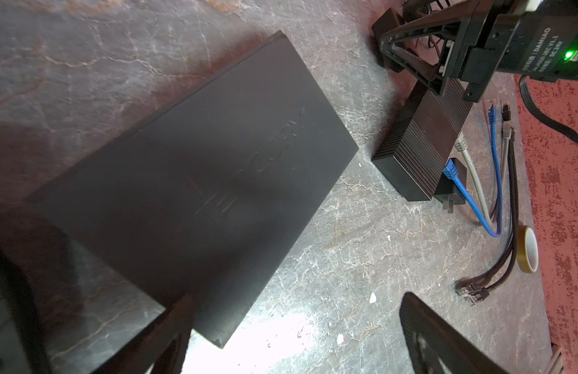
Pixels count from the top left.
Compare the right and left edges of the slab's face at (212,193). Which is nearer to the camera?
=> The left edge
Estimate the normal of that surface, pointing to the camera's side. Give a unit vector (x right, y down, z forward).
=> [0.50, -0.10, -0.86]
